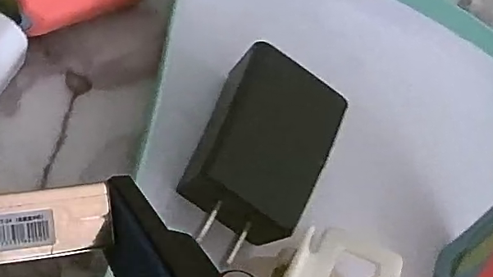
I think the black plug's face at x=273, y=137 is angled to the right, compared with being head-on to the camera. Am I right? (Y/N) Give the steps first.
Normal (right, down, forward): x=0.42, y=-0.27, z=-0.87
Result: Y
